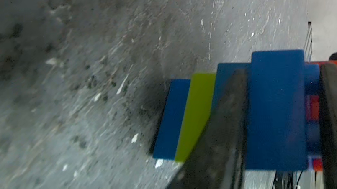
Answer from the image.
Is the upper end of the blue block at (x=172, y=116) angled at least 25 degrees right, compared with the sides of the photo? No.
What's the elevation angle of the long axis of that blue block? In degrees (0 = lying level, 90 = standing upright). 1 degree.
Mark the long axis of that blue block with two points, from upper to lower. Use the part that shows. (x=182, y=78) and (x=161, y=159)
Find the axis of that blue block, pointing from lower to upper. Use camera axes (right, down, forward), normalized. [0.21, -0.98, 0.01]
